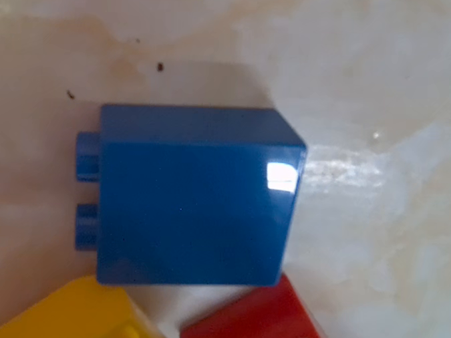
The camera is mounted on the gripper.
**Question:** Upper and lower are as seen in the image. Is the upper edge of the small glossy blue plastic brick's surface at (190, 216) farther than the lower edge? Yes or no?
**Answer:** No.

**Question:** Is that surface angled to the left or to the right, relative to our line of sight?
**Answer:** Right.

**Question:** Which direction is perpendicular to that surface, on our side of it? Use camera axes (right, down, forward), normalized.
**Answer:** x=0.23, y=0.51, z=-0.83

